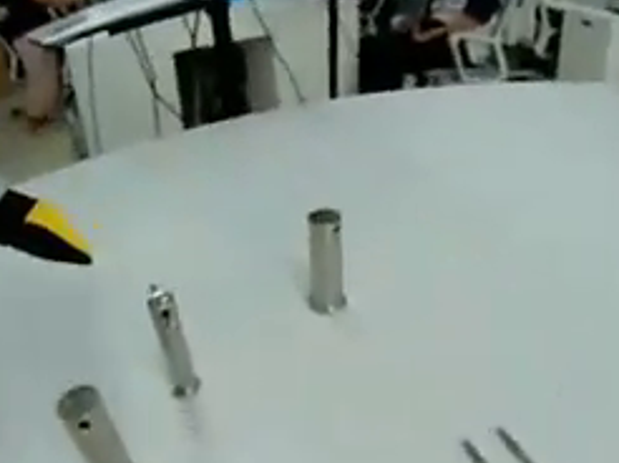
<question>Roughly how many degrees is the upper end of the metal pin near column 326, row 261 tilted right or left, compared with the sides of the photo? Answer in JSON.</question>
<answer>{"direction": "left", "degrees": 1}</answer>
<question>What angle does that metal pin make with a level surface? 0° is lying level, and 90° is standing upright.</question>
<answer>89 degrees</answer>
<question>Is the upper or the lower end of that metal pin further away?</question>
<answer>the lower end</answer>
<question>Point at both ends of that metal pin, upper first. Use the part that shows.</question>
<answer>column 325, row 210 and column 326, row 313</answer>
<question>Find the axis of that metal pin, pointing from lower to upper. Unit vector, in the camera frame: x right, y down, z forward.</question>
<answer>x=-0.03, y=-0.86, z=-0.50</answer>
